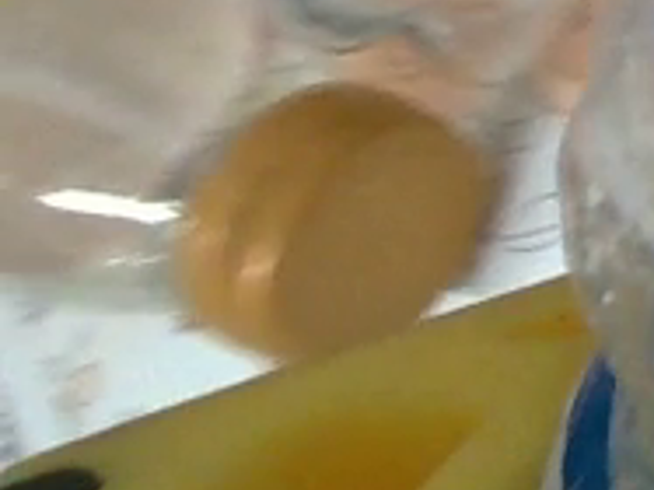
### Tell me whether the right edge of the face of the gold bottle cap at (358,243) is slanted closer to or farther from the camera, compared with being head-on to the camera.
farther from the camera

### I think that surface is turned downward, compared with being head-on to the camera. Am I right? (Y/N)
Y

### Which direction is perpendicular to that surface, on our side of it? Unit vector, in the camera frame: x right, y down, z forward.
[0.58, 0.34, -0.74]

